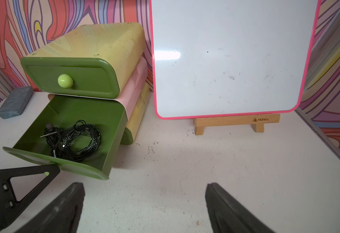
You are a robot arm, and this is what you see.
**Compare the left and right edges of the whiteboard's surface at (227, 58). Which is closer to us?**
Left

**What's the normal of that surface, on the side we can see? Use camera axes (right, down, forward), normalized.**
x=0.11, y=0.27, z=-0.96

